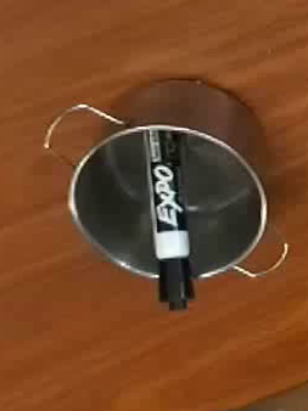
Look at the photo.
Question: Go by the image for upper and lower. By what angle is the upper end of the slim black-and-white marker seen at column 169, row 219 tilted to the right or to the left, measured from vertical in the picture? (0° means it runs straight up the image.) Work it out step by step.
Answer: Ends: upper column 159, row 129; lower column 178, row 309
Result: 6 deg left

